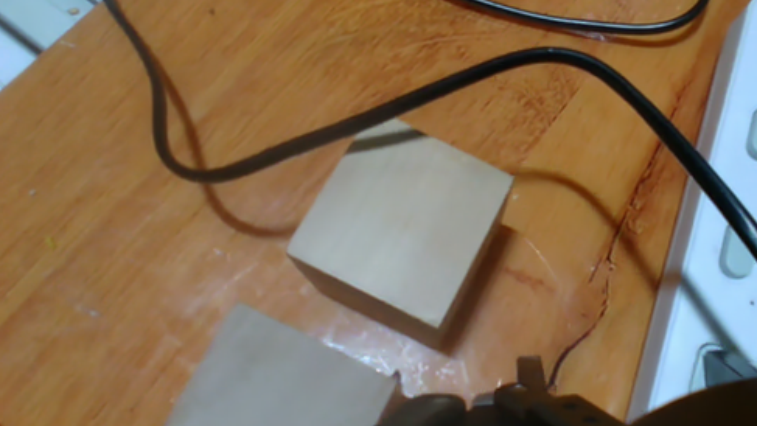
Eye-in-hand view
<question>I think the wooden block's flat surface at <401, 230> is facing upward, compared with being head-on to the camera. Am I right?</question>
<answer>yep</answer>
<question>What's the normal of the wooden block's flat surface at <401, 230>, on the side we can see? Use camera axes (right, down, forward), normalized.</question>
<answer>[-0.07, -0.28, -0.96]</answer>
